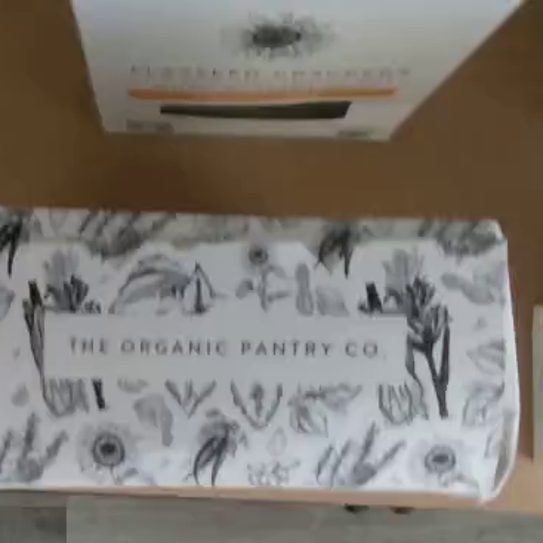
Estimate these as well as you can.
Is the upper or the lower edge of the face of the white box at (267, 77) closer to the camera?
Upper.

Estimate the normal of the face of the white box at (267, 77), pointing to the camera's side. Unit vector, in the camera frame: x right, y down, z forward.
(-0.03, 0.99, -0.13)

